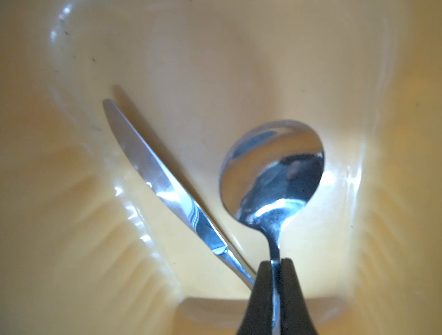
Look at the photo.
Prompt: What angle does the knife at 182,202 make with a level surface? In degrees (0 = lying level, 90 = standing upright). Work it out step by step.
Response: Ends: upper 96,103; lower 253,284
Axis, lower to upper (right, down, forward): x=-0.56, y=-0.78, z=-0.28
Up: x=-0.25, y=0.50, z=-0.83
Result: 1°

